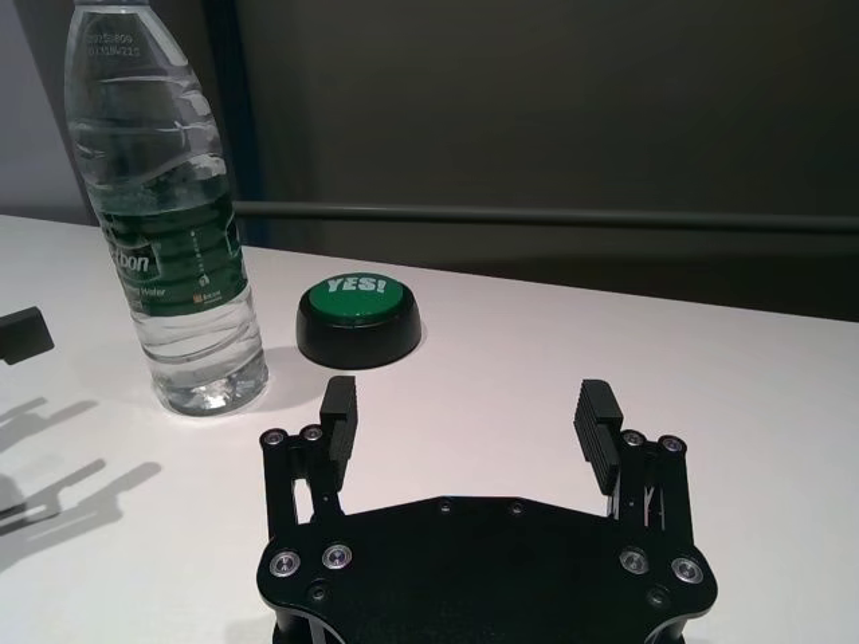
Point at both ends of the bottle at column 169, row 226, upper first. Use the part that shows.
column 104, row 0 and column 223, row 411
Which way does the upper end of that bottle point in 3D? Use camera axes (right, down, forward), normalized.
(-0.03, -0.87, -0.50)
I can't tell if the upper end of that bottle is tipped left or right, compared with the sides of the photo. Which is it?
Left
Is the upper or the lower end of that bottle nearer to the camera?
Upper
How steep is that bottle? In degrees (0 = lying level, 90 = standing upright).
89 degrees
